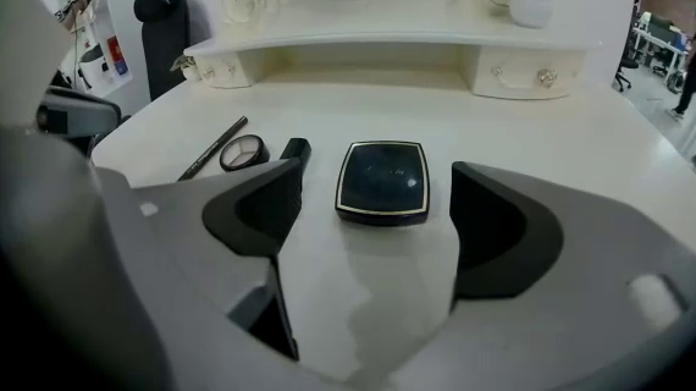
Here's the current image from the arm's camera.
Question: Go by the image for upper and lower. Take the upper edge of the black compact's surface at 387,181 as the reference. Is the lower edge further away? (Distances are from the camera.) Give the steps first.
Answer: Normal (right, down, forward): x=-0.18, y=-0.42, z=-0.89
Result: no

